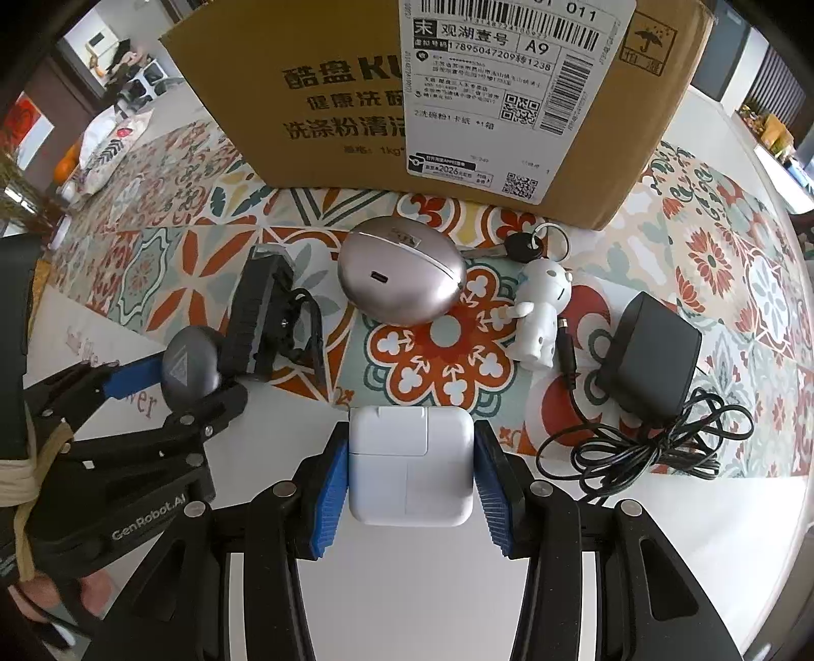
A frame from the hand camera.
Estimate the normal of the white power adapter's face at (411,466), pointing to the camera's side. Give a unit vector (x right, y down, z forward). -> x=-0.03, y=-0.29, z=-0.96
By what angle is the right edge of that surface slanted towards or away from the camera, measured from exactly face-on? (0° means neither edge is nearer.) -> towards by 1°
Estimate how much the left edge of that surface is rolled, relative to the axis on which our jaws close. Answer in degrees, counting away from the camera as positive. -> 1
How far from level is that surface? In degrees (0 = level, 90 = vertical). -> 6°
